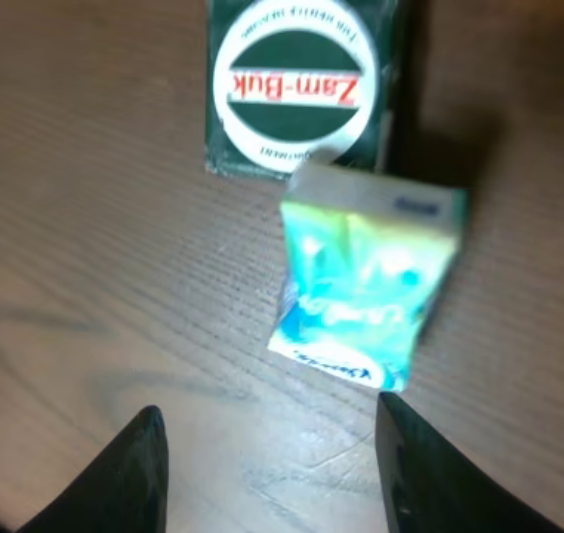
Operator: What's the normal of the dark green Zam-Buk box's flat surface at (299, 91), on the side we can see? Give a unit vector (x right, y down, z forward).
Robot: x=-0.35, y=0.30, z=-0.89
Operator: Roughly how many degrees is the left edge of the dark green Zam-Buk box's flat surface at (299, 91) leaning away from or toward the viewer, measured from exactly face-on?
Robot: Away by 18 deg
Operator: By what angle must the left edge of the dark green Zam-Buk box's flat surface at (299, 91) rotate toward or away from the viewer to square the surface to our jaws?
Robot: Turn it toward the viewer by 22 deg
